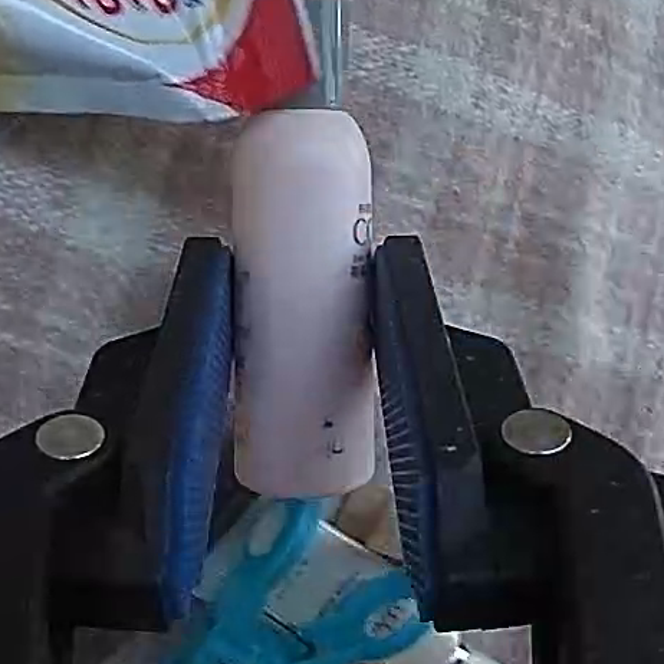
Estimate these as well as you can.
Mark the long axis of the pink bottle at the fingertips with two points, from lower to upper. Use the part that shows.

(307, 499) and (300, 108)

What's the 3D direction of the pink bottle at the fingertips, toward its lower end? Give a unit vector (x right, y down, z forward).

x=0.02, y=0.99, z=0.15

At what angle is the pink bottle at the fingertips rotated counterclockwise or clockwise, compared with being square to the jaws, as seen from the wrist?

1 degree CCW

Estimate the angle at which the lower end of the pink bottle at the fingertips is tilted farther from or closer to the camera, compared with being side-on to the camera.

7 degrees farther

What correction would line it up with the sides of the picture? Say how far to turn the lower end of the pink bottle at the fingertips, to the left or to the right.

turn it 1 degree left

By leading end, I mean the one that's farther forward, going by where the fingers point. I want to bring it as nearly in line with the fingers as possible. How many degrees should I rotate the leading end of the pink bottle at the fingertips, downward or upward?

turn it 64 degrees down

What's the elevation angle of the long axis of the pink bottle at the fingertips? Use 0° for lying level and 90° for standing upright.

0 degrees

